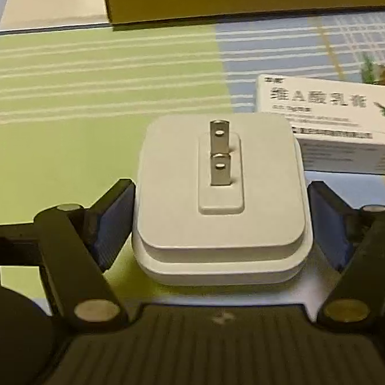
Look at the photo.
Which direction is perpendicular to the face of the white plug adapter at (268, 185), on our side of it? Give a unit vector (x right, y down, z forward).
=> x=-0.07, y=-0.47, z=-0.88
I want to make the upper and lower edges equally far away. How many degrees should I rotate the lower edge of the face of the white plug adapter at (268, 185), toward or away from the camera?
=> turn it 29° away from the camera
